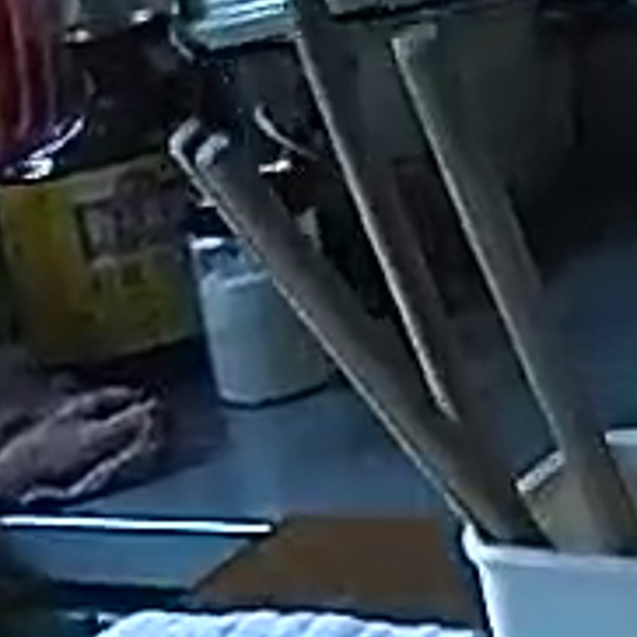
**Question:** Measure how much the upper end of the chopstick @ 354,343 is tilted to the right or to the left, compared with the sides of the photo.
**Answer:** left by 39°

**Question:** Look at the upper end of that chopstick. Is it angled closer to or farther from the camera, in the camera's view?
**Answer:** closer

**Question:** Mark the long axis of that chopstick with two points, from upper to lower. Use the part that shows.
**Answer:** 186,129 and 526,556

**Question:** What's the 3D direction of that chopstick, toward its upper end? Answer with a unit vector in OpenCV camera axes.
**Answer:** x=-0.60, y=-0.73, z=-0.32

